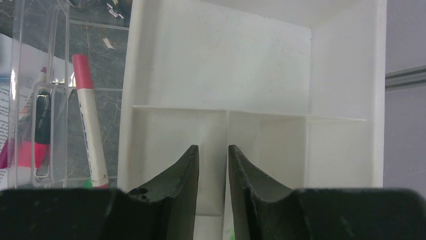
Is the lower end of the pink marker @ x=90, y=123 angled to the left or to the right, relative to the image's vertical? to the right
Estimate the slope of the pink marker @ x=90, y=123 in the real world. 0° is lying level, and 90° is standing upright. 4 degrees
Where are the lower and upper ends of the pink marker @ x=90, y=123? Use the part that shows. x=101, y=188 and x=79, y=54
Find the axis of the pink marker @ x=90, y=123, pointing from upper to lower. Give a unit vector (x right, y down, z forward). [0.18, 0.98, -0.04]
